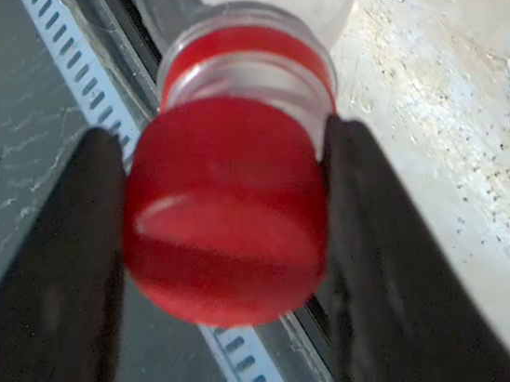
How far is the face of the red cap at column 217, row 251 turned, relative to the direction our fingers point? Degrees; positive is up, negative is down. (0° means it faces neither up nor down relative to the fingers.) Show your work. Normal (right, down, forward): (0.05, 0.76, -0.65)
Fingers: (-0.03, -0.83, 0.55)
Result: 7
